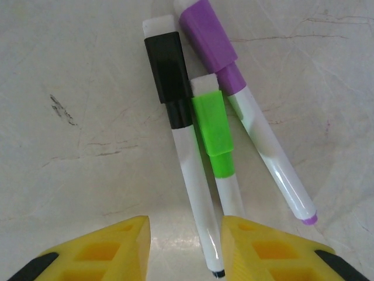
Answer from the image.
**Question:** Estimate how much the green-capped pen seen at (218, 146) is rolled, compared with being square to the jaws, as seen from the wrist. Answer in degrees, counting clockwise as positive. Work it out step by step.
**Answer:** Ends: upper (200, 77); lower (236, 219)
Axis, lower to upper (right, down, forward): x=-0.27, y=-0.92, z=-0.29
Fingers: x=-0.02, y=-0.44, z=0.90
Result: -16

